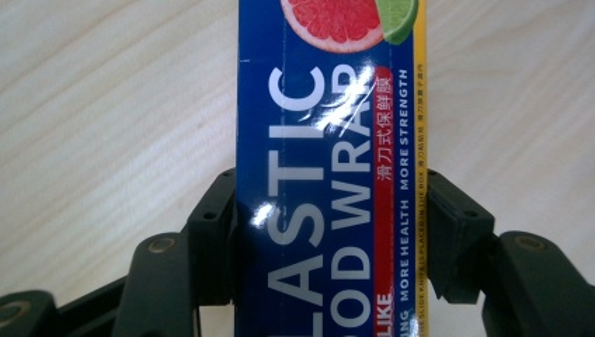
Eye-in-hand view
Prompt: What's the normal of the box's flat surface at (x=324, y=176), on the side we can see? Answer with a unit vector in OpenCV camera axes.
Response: x=0.01, y=-0.07, z=-1.00

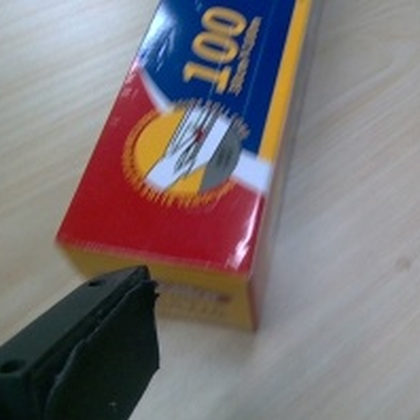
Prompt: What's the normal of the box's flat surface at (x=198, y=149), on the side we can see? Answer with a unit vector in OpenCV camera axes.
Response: x=-0.12, y=-0.48, z=-0.87

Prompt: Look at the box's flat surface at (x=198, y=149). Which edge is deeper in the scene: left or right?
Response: Left

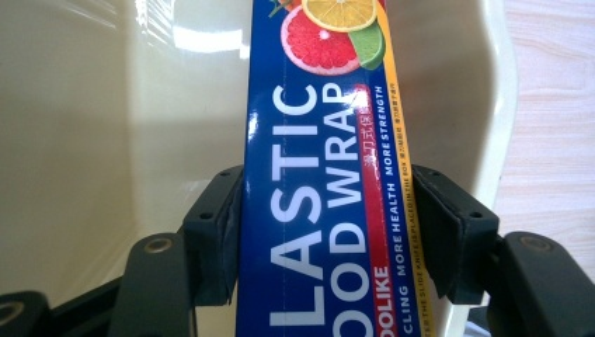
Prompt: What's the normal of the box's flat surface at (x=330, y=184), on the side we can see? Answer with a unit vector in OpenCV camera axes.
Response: x=0.05, y=-0.26, z=-0.97

